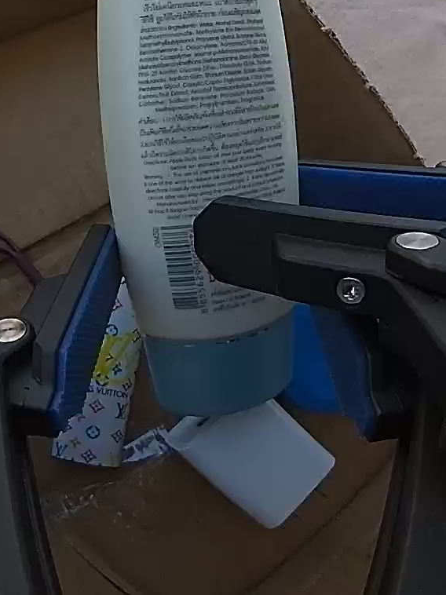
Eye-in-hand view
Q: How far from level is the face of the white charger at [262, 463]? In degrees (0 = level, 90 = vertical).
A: 1 deg
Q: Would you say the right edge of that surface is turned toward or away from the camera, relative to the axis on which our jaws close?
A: away from the camera
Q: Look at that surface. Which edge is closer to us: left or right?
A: the left edge
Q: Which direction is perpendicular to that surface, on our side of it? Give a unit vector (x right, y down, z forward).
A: (0.39, -0.10, -0.92)
